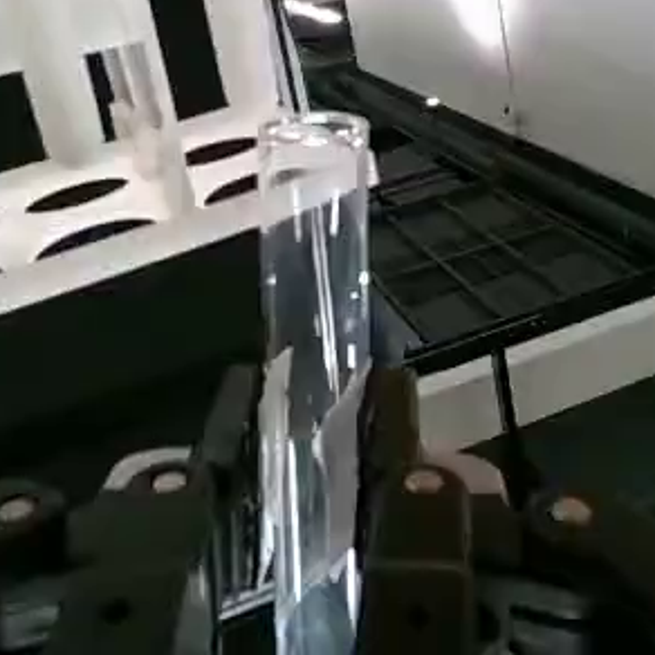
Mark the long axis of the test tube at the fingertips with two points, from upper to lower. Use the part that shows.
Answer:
(320, 113) and (309, 654)
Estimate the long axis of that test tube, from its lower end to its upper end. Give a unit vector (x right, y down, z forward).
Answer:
x=0.02, y=-0.94, z=-0.34
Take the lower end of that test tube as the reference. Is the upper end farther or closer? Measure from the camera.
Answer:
Closer
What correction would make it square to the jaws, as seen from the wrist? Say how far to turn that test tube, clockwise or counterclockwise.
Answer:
Turn it CCW by 2 degrees
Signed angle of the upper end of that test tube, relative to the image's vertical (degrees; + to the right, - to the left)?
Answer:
1
